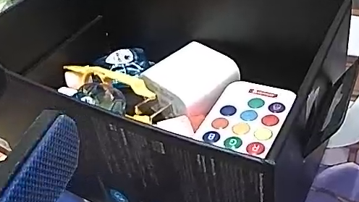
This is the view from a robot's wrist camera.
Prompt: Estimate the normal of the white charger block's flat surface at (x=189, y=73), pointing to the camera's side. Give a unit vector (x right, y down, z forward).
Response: x=-0.14, y=-0.74, z=-0.66

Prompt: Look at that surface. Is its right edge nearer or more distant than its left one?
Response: nearer

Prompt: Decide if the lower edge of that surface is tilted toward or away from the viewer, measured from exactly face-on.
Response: toward

